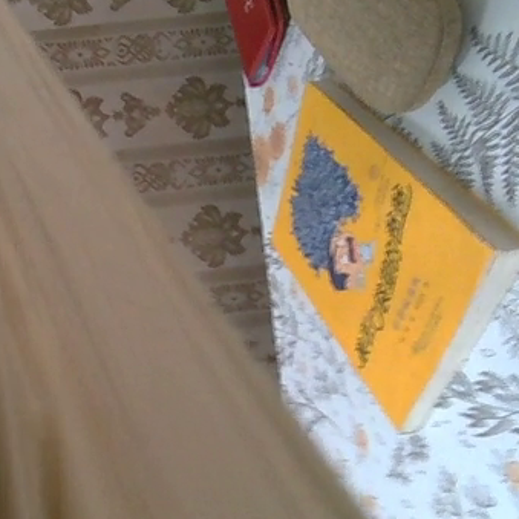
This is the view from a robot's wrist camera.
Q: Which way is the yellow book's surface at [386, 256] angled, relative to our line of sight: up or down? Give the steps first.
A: Normal (right, down, forward): x=-0.92, y=0.12, z=-0.36
Result: Down.
